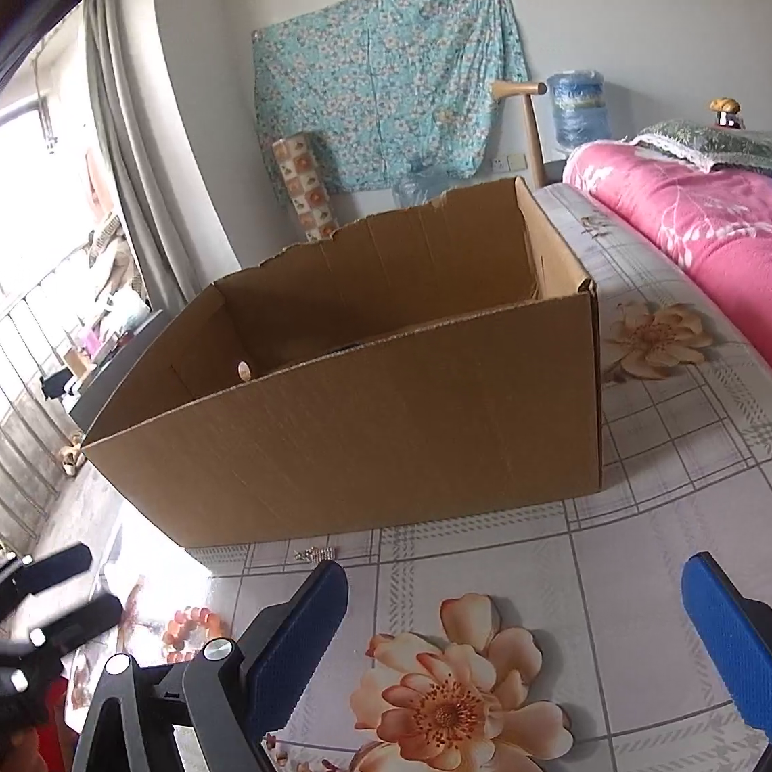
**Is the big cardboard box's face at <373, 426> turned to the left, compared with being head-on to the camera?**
Yes

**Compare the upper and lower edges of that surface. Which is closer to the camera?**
The upper edge

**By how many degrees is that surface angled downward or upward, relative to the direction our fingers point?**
35° downward

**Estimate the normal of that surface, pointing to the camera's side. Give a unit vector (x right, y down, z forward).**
[-0.12, 0.66, -0.74]

